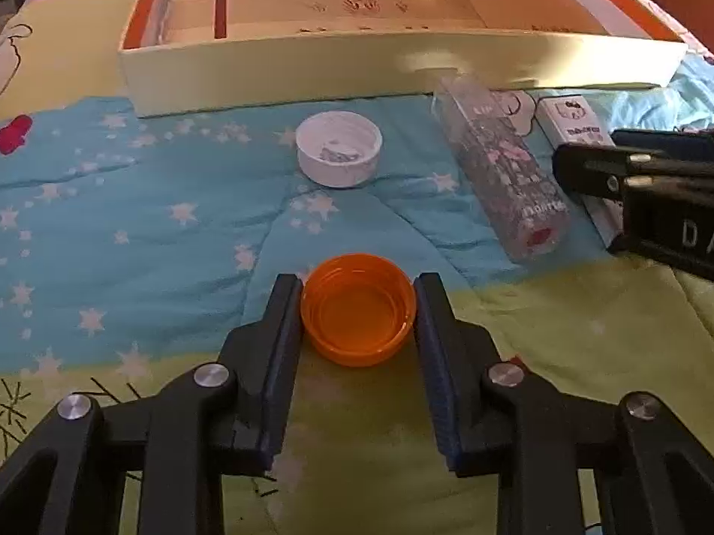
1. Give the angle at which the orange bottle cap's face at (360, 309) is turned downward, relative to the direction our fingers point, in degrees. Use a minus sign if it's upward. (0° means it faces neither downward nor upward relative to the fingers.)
-37
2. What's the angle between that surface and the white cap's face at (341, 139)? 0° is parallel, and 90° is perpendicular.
17°
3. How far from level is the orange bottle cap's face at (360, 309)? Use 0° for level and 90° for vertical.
21°
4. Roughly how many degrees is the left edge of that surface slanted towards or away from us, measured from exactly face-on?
towards by 7°
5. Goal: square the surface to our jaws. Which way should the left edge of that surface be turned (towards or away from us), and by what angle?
turn it away from us by 6°
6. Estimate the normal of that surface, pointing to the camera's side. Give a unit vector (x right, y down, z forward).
(0.11, -0.16, -0.98)
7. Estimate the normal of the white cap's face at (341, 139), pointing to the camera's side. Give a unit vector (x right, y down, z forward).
(0.11, -0.44, -0.89)
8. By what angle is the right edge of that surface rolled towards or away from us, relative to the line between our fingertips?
away by 6°
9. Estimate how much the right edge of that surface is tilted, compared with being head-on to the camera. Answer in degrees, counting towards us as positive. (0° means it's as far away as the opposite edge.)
-7
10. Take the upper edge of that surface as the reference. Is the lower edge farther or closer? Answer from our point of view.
closer
